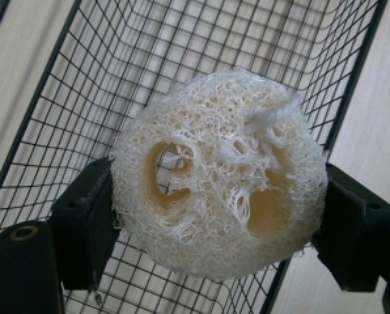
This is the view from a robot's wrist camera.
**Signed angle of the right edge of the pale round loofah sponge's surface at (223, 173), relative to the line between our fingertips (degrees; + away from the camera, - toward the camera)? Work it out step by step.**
Normal (right, down, forward): [0.00, 0.06, -1.00]
Line between the fingertips: [1.00, 0.00, 0.04]
Result: -3

